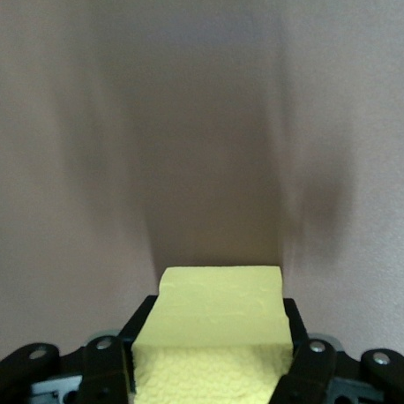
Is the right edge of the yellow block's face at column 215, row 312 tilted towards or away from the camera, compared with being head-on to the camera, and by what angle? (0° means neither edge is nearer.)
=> 6° towards
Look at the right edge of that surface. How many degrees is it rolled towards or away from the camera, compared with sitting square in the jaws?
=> 0°
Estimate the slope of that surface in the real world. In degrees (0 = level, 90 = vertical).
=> 90°
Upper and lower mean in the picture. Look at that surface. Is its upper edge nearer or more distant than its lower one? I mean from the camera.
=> more distant
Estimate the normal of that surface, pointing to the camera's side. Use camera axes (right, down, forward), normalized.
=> (-0.05, -0.97, -0.24)
